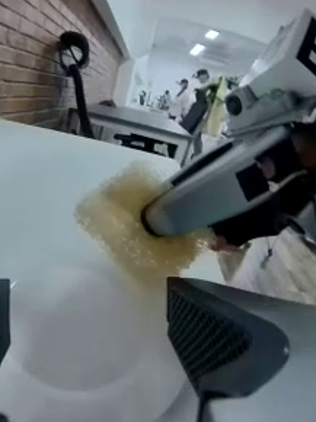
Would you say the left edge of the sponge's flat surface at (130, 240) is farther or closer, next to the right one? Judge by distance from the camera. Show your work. Normal (right, down, forward): [0.48, -0.10, -0.87]
Result: Closer.
